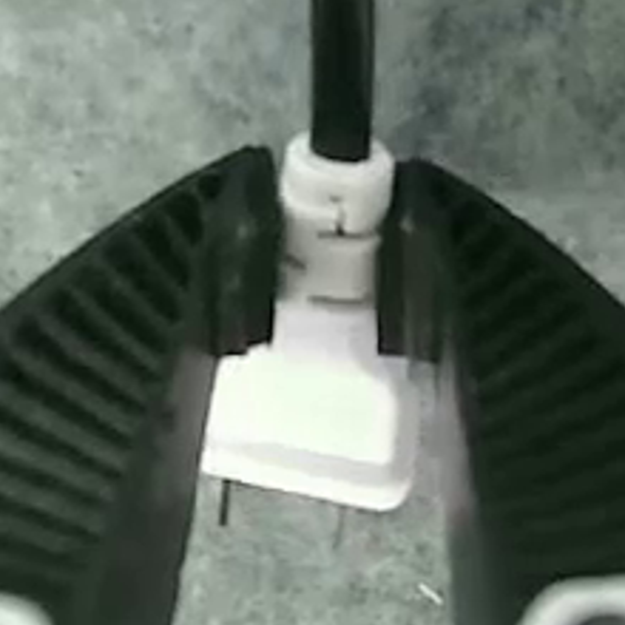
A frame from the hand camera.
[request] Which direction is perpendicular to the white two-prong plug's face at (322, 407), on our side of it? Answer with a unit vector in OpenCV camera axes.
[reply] x=-0.17, y=0.33, z=-0.93
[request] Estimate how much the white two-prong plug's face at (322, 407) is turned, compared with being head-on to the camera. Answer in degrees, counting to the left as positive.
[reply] 10
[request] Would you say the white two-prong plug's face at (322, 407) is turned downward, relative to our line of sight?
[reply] yes
